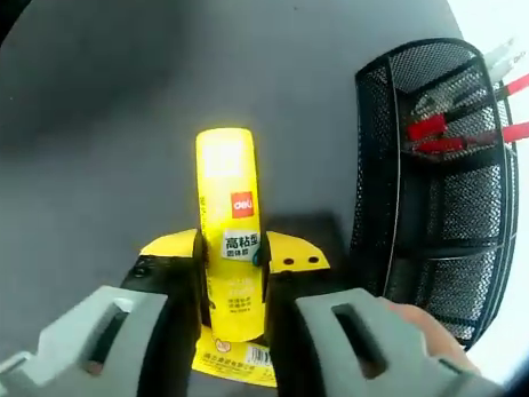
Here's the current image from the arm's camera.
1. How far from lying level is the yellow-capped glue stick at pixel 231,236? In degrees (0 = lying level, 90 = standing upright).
3°
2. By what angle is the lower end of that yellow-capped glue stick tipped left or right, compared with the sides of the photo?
4° right
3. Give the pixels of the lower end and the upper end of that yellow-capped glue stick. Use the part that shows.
241,341 and 224,128
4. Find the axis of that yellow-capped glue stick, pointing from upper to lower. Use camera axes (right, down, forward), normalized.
x=0.09, y=1.00, z=-0.01
